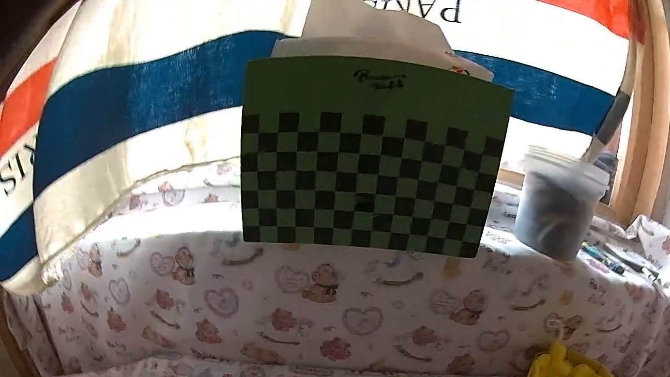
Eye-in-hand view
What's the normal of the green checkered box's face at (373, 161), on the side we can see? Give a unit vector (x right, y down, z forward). x=-0.09, y=0.21, z=-0.97
